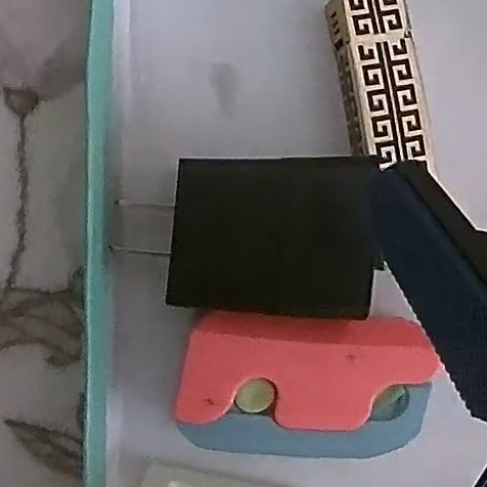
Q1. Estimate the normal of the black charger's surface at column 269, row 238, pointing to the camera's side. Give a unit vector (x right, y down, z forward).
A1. [0.03, 0.07, -1.00]

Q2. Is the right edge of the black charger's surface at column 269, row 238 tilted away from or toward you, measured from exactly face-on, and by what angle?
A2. away from me by 4 degrees

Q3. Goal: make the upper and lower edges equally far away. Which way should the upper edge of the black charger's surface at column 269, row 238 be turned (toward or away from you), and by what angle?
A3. turn it away from me by 4 degrees

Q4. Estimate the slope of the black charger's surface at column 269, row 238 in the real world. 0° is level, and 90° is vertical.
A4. 6 degrees

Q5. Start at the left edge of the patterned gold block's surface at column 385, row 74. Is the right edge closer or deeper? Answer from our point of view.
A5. deeper

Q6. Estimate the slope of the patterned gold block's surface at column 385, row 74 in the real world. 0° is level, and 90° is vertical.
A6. 1 degree

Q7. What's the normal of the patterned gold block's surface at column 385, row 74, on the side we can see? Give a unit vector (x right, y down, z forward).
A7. [0.10, 0.07, -0.99]

